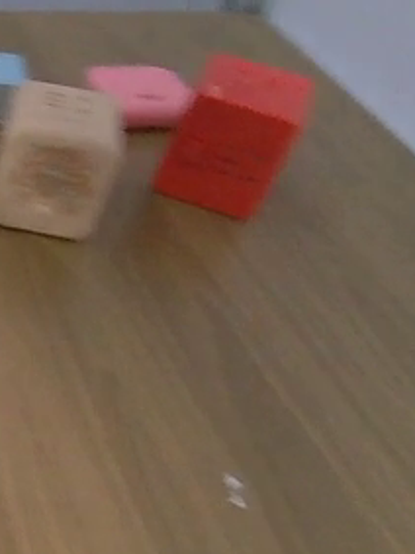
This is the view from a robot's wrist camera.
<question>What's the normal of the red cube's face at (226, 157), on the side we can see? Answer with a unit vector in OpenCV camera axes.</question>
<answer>(-0.15, 0.52, -0.84)</answer>
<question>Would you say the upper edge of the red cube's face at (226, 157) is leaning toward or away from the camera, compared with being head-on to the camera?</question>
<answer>Toward the camera</answer>
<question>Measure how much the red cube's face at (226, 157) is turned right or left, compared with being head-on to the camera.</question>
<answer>8° left</answer>
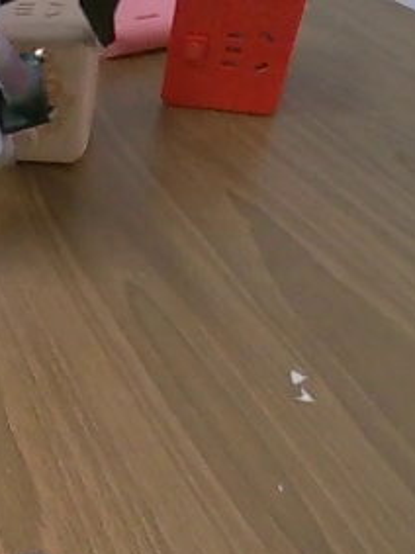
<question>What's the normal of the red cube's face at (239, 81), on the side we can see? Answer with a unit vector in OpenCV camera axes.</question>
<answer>(-0.12, 0.54, -0.84)</answer>
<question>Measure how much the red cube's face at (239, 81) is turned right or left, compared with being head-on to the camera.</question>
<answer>5° left</answer>
